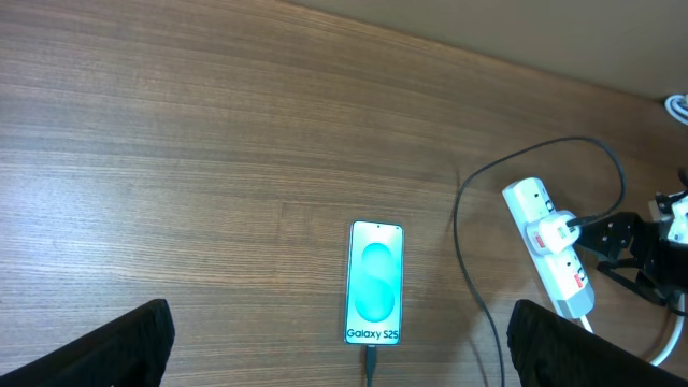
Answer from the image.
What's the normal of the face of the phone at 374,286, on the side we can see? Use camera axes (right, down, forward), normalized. [0.25, -0.24, -0.94]
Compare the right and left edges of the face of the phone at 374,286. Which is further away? right
